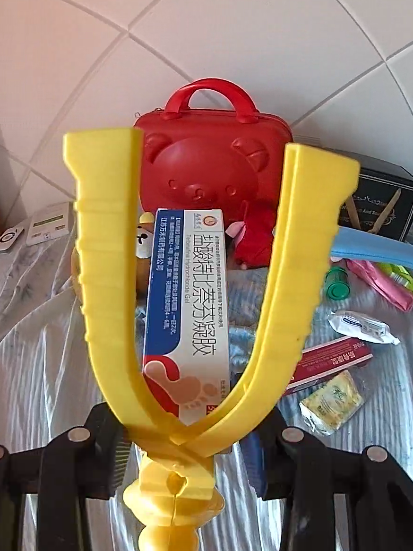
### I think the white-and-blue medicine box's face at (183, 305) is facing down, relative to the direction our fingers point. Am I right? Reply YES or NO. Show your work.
Normal (right, down, forward): (0.02, -0.54, -0.84)
Fingers: (-0.09, -0.16, 0.98)
Result: NO

